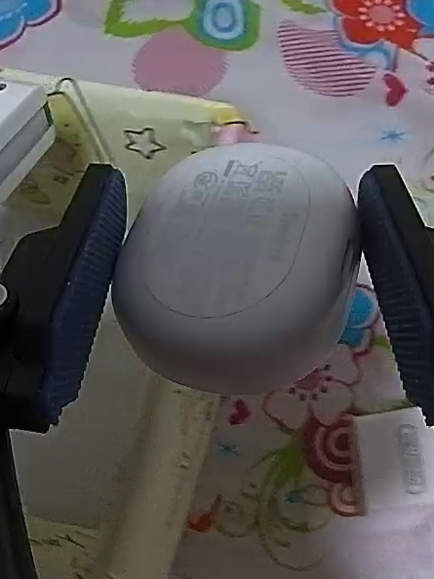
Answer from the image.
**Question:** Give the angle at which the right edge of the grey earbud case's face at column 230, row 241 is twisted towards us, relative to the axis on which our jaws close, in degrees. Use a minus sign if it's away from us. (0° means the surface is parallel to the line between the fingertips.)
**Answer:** 5

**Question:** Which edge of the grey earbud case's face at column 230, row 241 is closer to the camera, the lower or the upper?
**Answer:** the lower edge

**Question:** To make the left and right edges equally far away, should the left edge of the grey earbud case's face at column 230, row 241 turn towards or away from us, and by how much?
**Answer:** turn it towards us by 7°

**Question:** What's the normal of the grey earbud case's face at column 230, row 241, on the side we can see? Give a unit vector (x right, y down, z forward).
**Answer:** x=-0.12, y=-0.49, z=-0.86

